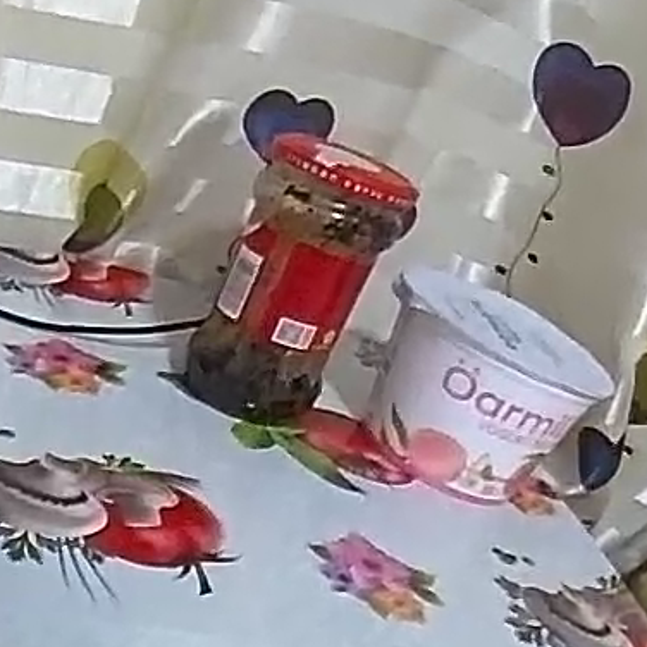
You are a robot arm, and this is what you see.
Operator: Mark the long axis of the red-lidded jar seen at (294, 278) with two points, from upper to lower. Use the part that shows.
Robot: (354, 143) and (235, 415)
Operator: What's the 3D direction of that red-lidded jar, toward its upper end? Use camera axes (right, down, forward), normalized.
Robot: (0.39, -0.87, -0.31)
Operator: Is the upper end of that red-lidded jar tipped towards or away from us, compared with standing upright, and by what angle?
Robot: towards us by 1°
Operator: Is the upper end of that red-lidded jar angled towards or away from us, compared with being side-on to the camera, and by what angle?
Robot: towards us by 17°
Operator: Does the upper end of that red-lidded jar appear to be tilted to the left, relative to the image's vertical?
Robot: no
